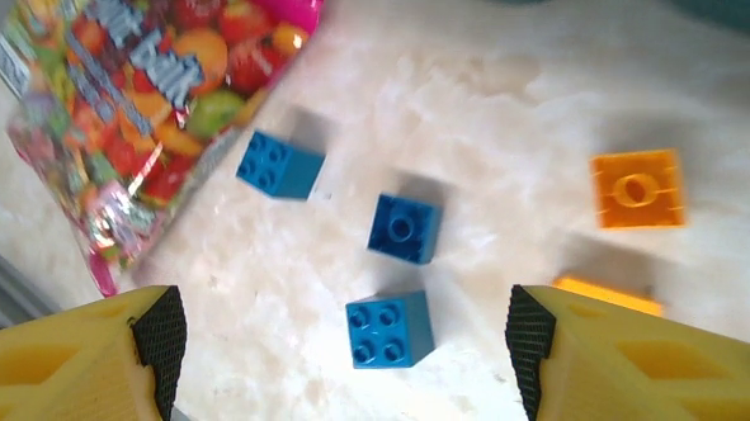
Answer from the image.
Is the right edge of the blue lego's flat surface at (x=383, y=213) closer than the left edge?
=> Yes.
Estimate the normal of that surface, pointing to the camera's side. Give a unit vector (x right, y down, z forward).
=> [-0.39, -0.09, -0.92]
